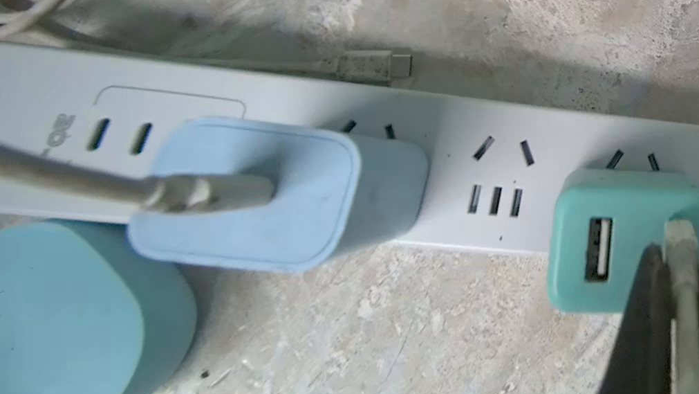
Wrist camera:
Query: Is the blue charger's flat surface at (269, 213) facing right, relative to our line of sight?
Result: No
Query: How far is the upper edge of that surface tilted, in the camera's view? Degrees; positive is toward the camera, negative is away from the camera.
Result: 3
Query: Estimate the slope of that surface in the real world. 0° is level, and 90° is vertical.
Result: 3 degrees
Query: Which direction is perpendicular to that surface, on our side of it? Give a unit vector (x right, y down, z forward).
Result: [-0.43, 0.04, -0.90]
